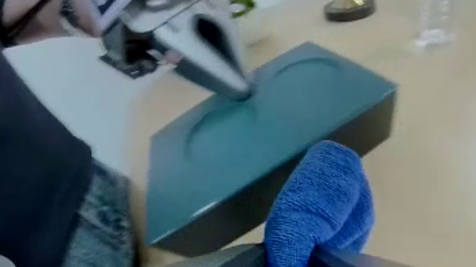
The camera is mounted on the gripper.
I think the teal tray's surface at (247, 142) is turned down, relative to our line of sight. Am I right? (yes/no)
No.
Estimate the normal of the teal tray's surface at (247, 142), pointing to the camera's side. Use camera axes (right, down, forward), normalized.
[-0.46, -0.63, -0.63]
